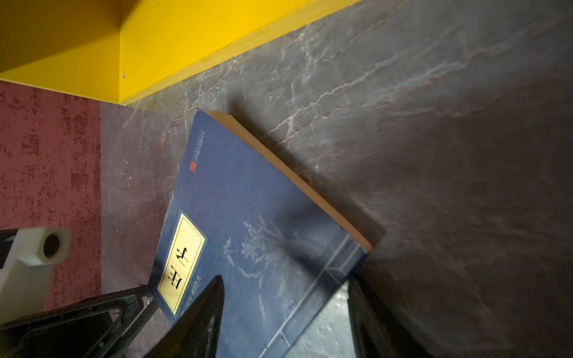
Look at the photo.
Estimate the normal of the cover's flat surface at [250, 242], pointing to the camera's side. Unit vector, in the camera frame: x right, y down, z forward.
(-0.53, 0.08, -0.85)

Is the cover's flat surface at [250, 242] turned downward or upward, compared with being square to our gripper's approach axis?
Up

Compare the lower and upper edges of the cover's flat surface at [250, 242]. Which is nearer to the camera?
The upper edge

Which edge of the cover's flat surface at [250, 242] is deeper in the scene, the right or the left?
The left edge

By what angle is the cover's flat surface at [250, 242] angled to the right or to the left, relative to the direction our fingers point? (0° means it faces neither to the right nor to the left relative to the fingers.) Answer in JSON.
{"direction": "left", "degrees": 35}

